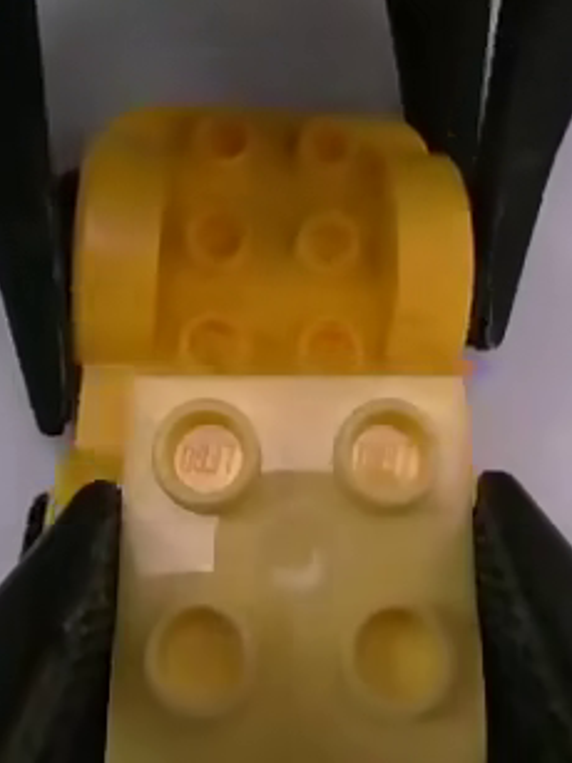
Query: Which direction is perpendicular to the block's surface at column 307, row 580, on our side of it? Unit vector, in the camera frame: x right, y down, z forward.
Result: (0.01, -0.25, -0.97)
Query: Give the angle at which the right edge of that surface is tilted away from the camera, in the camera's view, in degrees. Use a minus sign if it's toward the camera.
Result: 2
